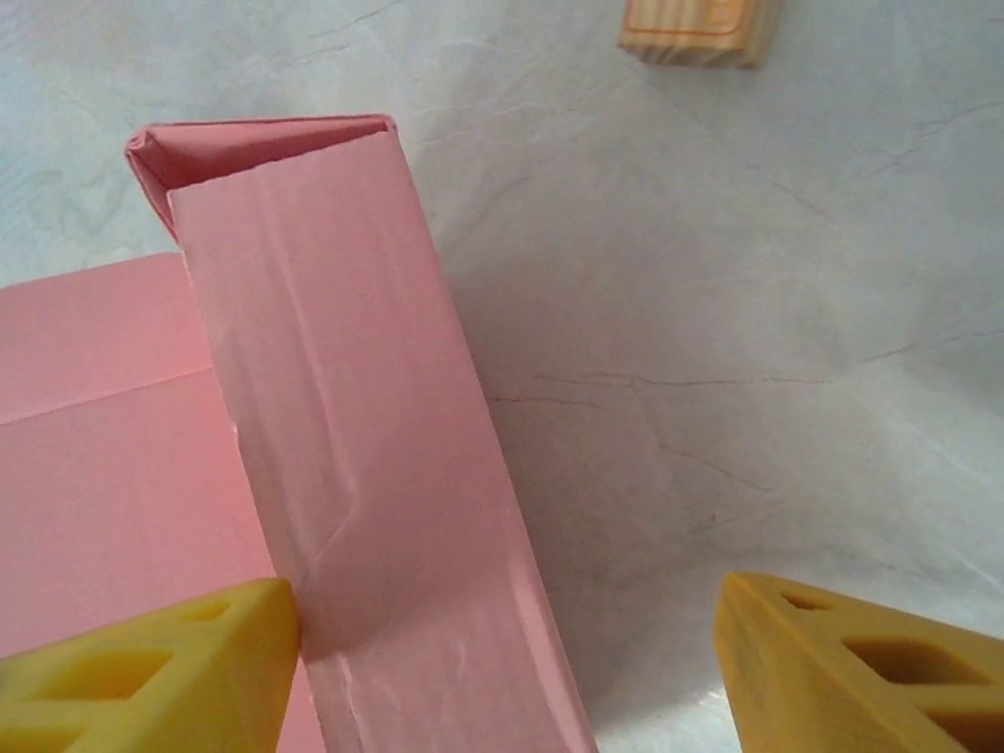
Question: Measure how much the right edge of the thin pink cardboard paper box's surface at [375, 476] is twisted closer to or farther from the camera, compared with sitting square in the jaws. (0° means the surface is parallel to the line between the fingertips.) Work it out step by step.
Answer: Normal (right, down, forward): (0.05, -0.15, -0.99)
Line between the fingertips: (1.00, -0.01, 0.00)
Result: 3 degrees farther

